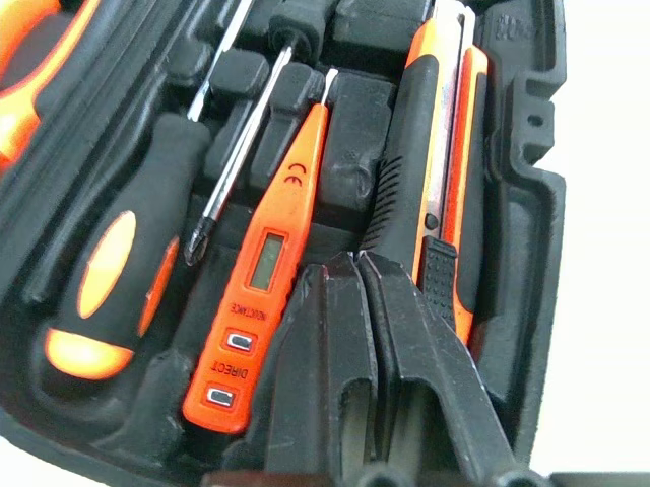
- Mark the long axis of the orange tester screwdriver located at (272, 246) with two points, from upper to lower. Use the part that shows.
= (335, 70) and (208, 428)
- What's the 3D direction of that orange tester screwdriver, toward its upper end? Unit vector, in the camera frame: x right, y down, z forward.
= x=0.26, y=-0.88, z=0.38
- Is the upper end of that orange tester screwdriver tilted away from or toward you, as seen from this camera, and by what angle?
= 25 degrees away
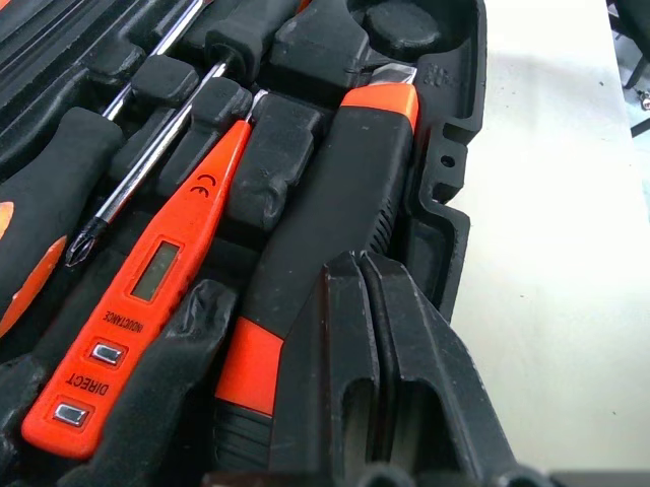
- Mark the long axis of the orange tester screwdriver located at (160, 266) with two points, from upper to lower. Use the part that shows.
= (254, 115) and (47, 450)
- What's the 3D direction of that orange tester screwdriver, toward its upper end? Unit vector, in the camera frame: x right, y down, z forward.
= x=0.31, y=-0.80, z=0.51
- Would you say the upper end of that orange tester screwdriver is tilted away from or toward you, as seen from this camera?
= away
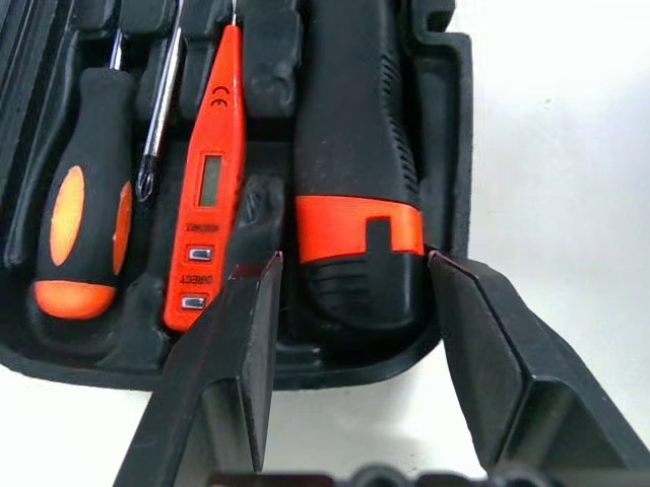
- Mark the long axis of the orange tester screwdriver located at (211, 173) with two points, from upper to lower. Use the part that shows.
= (239, 2) and (187, 331)
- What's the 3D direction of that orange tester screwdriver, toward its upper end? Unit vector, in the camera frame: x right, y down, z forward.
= x=0.07, y=-0.96, z=0.26
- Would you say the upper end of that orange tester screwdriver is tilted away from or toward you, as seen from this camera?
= away
